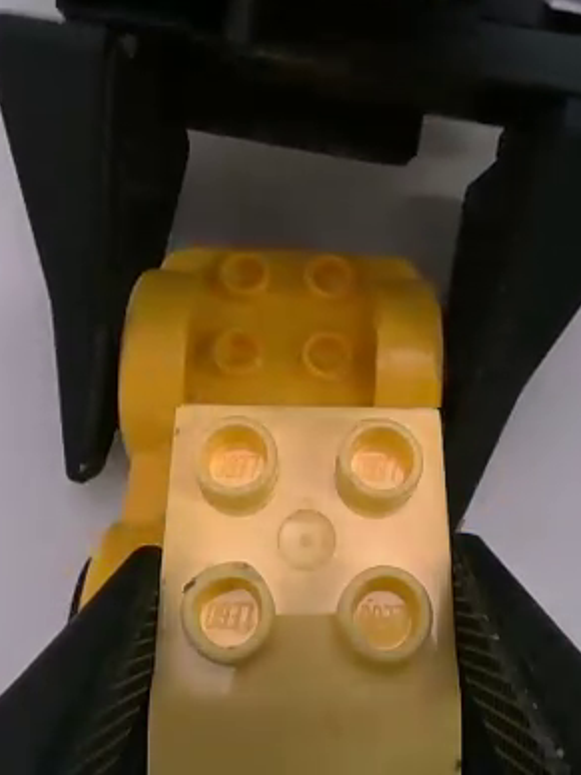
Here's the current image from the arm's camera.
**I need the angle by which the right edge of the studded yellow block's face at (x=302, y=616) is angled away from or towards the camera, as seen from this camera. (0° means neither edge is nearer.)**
0 deg

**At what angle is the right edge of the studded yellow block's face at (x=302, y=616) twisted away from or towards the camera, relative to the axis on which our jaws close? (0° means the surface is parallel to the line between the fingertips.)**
away by 1 deg

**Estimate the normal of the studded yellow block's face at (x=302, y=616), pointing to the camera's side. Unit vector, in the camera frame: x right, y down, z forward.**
(-0.01, -0.35, -0.94)

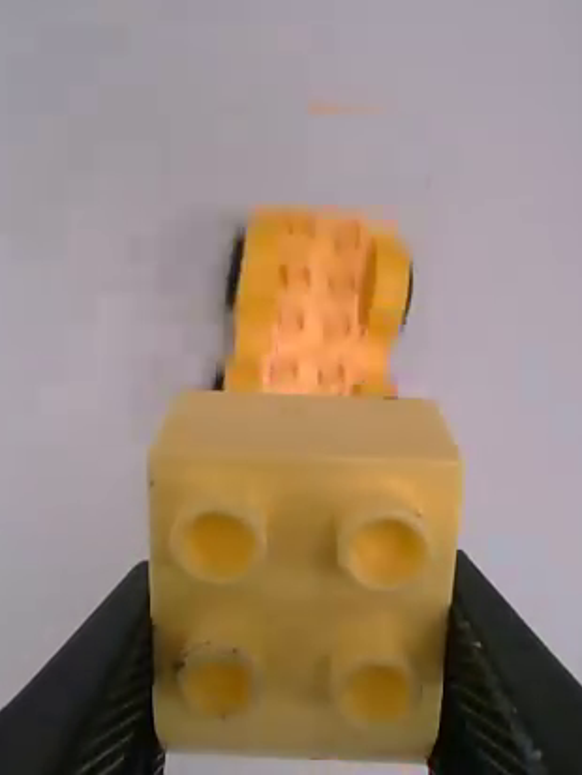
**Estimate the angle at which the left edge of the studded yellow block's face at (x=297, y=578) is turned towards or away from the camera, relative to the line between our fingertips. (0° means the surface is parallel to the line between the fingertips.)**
0 deg

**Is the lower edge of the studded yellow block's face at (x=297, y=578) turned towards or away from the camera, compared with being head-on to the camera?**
away

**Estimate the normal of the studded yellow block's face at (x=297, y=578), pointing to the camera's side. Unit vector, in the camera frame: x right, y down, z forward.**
(-0.01, 0.20, -0.98)

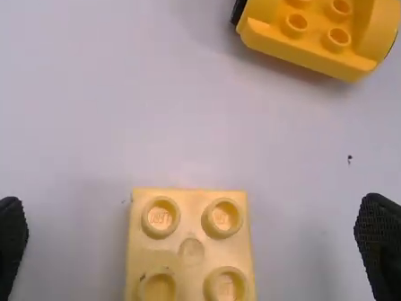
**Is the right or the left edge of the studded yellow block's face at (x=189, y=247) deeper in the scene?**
right

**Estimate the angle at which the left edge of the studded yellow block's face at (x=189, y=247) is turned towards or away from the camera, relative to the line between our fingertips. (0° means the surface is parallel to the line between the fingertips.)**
towards by 10 deg

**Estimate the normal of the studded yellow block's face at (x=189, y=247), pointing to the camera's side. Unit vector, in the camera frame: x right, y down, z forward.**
(0.20, -0.33, -0.92)

